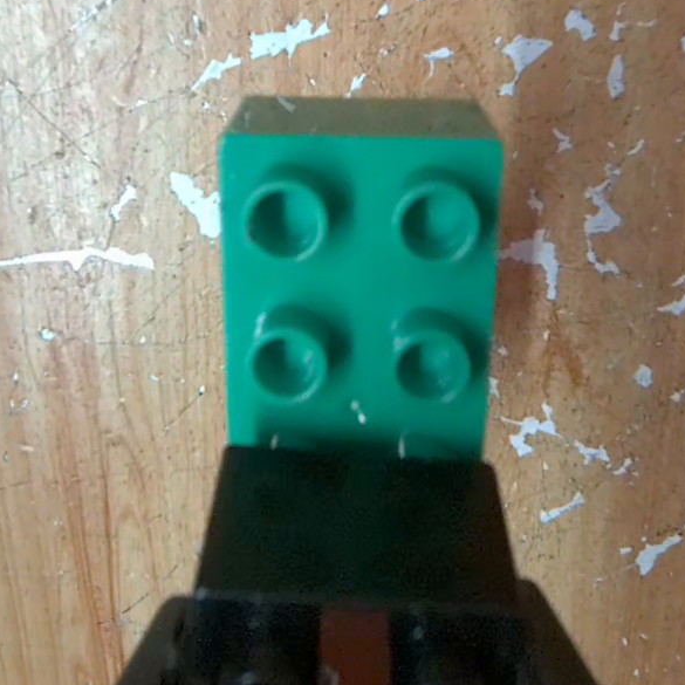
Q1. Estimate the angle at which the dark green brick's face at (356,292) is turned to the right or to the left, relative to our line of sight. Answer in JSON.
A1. {"direction": "left", "degrees": 2}

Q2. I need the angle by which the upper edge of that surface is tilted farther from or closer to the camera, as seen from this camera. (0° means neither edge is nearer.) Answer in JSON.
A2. {"direction": "closer", "degrees": 20}

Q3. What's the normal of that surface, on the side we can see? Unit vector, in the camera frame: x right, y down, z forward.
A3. [-0.06, 0.40, -0.91]

